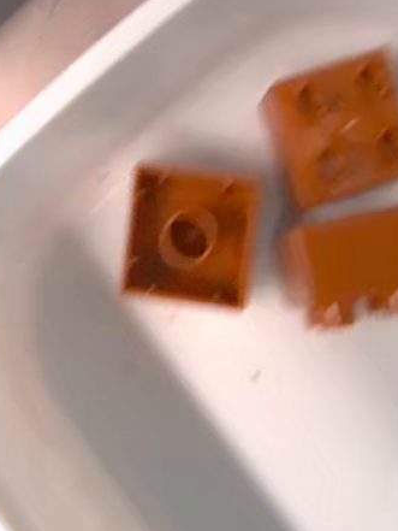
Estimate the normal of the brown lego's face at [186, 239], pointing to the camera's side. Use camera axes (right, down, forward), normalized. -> x=0.15, y=0.08, z=-0.99
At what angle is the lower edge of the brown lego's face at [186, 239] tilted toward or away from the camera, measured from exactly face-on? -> 3° away
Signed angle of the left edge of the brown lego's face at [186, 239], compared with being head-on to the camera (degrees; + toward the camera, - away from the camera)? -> 8
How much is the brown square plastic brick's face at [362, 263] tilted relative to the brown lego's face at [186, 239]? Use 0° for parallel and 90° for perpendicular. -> 5°
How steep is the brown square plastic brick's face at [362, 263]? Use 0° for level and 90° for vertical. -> 2°
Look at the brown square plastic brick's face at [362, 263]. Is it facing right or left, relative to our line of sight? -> right
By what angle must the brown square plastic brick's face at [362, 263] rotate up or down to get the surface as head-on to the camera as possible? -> 0°
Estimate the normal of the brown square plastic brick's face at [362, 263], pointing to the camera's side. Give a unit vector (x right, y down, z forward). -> x=0.11, y=0.00, z=-0.99
